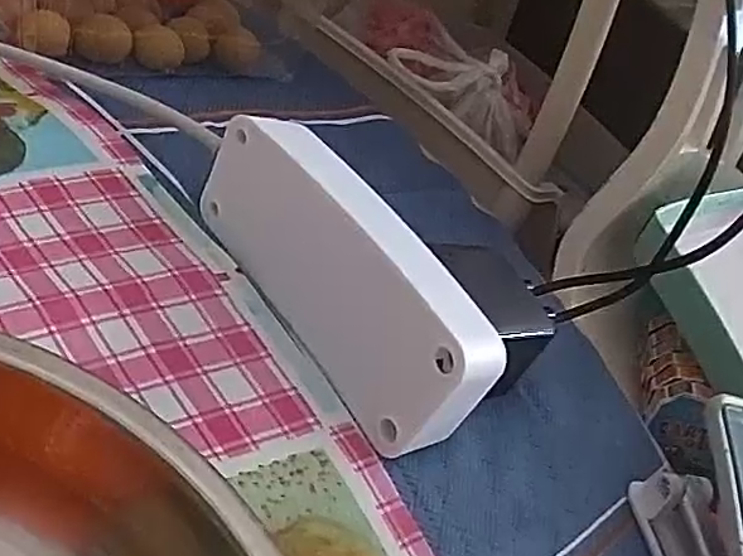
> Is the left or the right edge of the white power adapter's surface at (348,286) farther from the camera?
the left edge
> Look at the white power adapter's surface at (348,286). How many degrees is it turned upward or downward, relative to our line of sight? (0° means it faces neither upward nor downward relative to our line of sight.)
4° downward
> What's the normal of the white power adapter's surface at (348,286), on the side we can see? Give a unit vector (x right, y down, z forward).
[-0.59, 0.04, -0.80]
